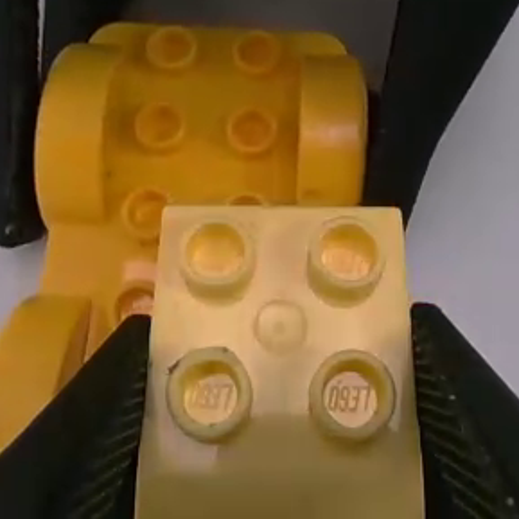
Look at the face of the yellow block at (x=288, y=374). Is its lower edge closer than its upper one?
Yes
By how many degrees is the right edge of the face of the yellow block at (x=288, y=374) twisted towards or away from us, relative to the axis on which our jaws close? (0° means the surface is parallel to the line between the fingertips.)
1 deg away from us
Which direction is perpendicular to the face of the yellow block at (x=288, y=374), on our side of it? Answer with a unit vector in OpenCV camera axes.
x=-0.02, y=-0.31, z=-0.95
